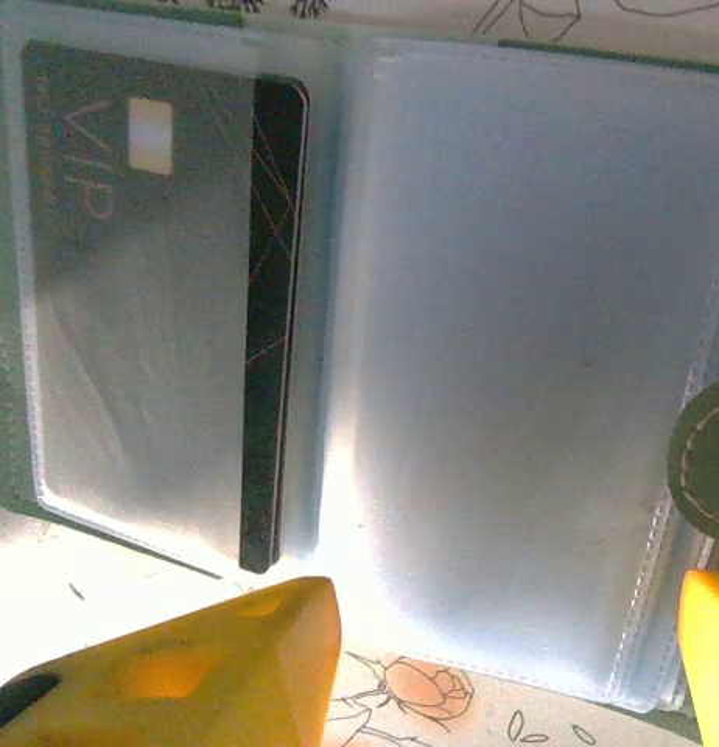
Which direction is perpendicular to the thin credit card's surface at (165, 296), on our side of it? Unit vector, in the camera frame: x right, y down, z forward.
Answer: x=-0.49, y=0.22, z=-0.84
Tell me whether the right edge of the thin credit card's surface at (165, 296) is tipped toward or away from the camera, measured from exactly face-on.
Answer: toward
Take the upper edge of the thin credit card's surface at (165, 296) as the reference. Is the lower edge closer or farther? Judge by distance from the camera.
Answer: farther
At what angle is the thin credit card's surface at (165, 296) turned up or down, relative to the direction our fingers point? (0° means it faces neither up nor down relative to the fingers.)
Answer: up by 12°
